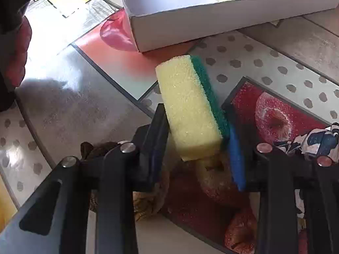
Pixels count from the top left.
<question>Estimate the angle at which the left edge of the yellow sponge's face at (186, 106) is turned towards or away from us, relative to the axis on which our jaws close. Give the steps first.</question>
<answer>Normal (right, down, forward): (-0.32, -0.27, -0.91)
Line between the fingertips: (0.99, 0.02, -0.13)
Result: 12 degrees away</answer>
